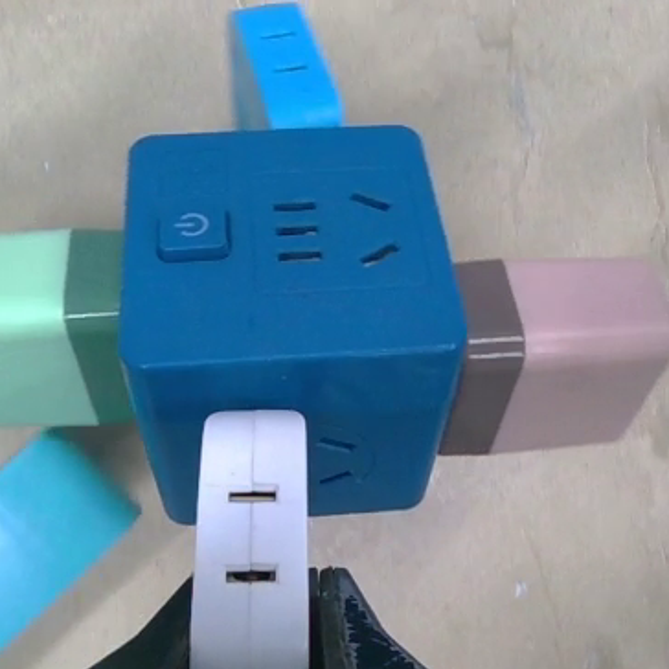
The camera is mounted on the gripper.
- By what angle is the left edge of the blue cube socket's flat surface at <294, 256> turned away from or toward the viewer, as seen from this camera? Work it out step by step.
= Normal (right, down, forward): x=0.04, y=-0.59, z=-0.80
Result: 0 deg.
